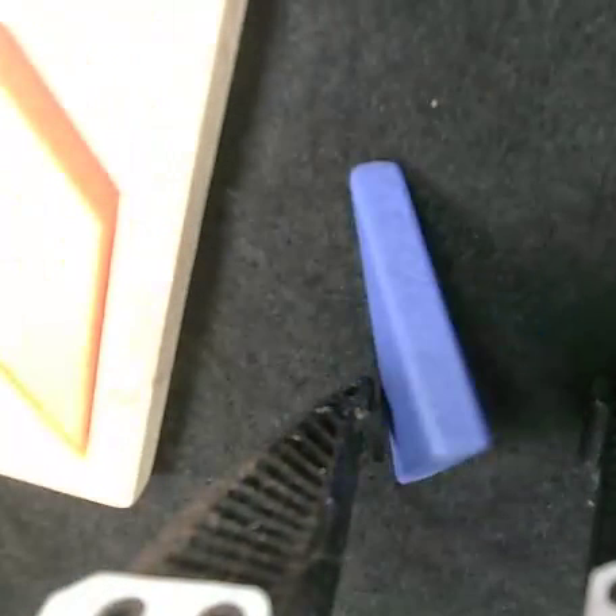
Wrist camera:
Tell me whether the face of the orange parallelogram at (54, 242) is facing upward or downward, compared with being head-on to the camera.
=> downward
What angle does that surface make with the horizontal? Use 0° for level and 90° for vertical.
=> 3 degrees
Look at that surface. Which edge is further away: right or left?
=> the left edge
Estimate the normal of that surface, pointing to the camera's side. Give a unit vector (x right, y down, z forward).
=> (-0.22, 0.40, -0.89)
